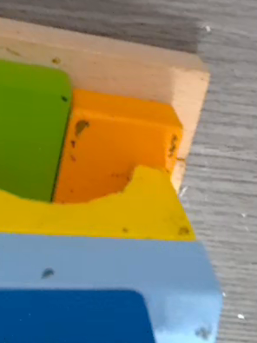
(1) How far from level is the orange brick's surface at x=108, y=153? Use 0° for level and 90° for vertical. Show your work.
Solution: Normal (right, down, forward): [0.18, 0.44, -0.88]
Up: [0.14, 0.50, -0.85]
Result: 5 degrees
